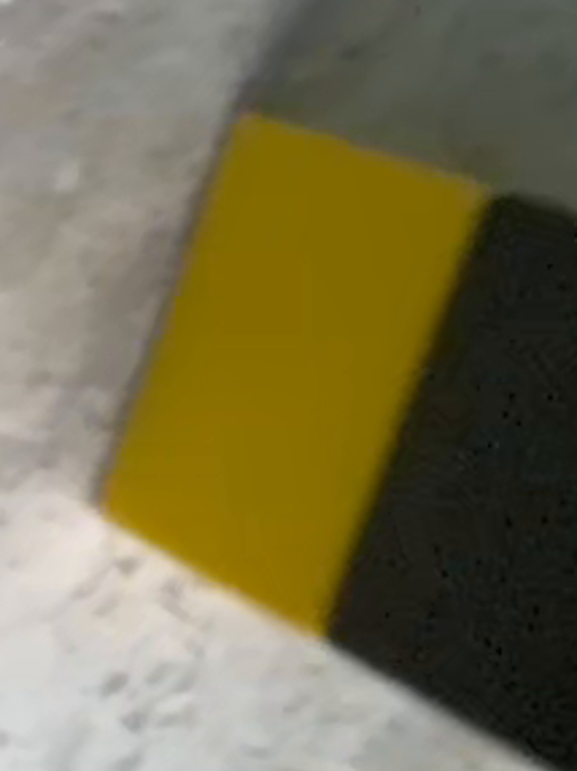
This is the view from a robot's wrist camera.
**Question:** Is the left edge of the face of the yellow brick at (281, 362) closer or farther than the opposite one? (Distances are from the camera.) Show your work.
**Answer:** Normal (right, down, forward): x=-0.52, y=-0.07, z=-0.85
Result: Farther

